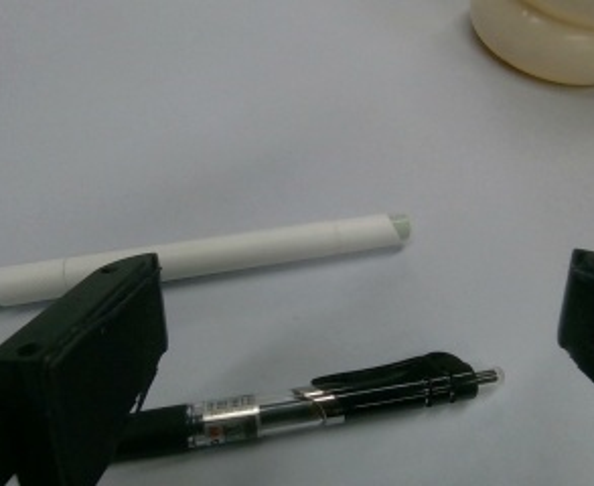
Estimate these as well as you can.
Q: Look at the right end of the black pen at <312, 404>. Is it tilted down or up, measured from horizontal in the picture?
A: up
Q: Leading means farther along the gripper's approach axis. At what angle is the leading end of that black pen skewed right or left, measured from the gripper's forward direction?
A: right by 75°
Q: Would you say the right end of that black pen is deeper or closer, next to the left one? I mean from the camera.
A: deeper
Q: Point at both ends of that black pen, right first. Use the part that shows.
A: <496, 362> and <115, 447>
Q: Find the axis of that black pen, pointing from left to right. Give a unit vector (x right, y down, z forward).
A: [0.97, -0.13, 0.19]
